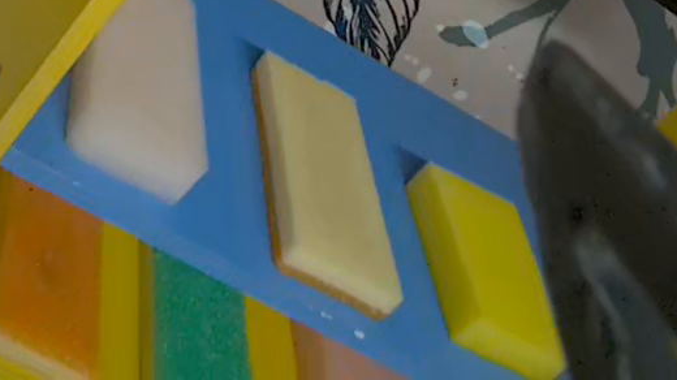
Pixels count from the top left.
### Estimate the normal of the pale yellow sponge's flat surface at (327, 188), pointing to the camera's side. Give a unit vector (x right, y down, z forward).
(0.63, -0.53, -0.57)

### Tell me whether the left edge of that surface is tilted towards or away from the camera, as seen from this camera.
towards the camera

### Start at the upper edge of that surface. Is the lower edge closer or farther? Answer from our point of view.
closer

